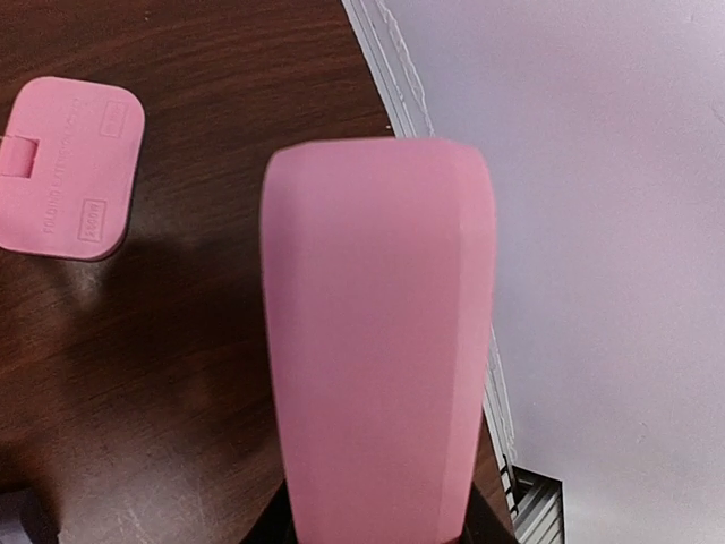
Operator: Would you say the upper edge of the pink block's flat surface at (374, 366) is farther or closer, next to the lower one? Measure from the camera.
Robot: Closer
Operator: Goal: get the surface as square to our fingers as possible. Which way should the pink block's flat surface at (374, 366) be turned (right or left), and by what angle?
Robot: Turn it 1° left
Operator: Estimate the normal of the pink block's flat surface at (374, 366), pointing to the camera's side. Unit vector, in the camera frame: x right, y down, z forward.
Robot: x=-0.01, y=0.16, z=-0.99
